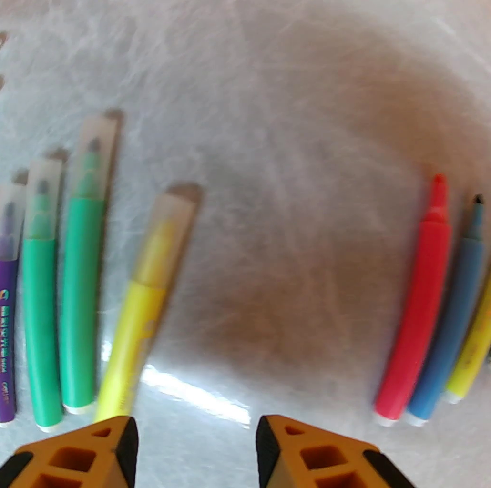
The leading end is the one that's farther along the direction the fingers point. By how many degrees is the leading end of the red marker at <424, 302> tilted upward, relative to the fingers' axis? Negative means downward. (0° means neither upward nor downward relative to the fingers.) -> 67
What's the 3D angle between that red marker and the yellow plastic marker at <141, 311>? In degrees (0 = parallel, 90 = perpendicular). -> 7°
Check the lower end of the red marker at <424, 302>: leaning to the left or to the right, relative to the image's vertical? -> Left
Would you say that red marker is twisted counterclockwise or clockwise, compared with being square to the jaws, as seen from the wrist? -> CW
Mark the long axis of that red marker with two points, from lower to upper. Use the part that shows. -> <382, 424> and <439, 173>
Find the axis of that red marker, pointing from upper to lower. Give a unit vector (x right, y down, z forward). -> (-0.20, 0.98, -0.02)
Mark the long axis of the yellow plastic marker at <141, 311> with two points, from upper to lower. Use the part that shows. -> <178, 196> and <108, 425>
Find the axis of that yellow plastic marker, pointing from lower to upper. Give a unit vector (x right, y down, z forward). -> (0.30, -0.95, 0.09)
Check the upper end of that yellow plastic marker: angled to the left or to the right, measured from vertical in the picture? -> Right
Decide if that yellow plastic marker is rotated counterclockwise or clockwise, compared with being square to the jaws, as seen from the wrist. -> CW
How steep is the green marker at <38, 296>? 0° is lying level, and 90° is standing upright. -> 3°
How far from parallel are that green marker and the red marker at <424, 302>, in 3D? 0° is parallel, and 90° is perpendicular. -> 9°
